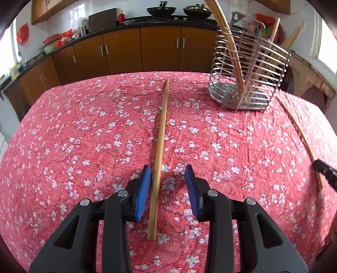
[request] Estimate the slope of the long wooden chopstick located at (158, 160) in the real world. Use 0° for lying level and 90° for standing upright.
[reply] 0 deg
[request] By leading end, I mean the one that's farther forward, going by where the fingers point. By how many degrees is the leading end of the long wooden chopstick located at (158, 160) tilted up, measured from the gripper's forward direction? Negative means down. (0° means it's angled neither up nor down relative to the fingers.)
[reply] 36
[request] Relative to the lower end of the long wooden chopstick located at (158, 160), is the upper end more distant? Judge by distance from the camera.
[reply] Yes
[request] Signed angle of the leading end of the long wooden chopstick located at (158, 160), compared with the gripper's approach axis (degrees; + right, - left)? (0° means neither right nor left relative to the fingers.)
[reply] 4
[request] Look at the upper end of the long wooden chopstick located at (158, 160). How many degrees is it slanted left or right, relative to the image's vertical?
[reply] 6 deg right
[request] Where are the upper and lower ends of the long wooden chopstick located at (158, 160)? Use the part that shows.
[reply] (167, 78) and (151, 240)
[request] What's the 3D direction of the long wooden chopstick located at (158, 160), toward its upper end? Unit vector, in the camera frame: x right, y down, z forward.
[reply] x=0.05, y=-0.78, z=0.63
